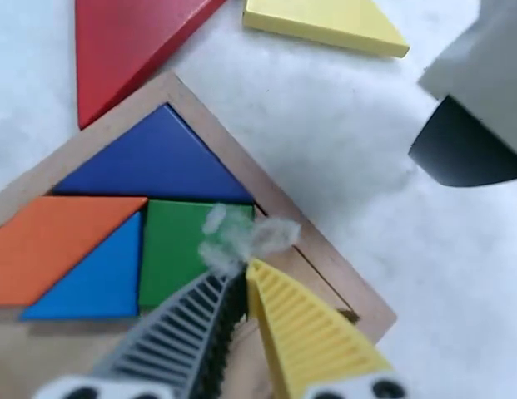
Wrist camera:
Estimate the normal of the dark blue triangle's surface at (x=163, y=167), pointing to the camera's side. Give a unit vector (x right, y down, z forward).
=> [0.08, -0.21, -0.97]
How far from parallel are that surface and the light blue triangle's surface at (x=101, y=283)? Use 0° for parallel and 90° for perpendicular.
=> 1°
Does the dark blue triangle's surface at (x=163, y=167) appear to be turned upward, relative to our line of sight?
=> yes
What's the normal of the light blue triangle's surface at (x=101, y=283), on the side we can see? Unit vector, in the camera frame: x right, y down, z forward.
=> [0.07, -0.22, -0.97]
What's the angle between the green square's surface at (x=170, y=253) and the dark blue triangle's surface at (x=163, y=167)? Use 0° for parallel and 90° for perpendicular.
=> 2°
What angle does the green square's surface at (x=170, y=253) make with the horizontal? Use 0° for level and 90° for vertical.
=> 3°
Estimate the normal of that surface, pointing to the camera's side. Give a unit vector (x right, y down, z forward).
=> [0.05, -0.21, -0.98]
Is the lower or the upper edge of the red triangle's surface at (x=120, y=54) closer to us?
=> the lower edge
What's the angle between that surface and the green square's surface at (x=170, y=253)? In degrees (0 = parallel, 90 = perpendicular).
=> 1°
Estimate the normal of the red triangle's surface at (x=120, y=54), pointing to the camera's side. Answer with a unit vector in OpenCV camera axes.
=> [0.06, -0.21, -0.98]
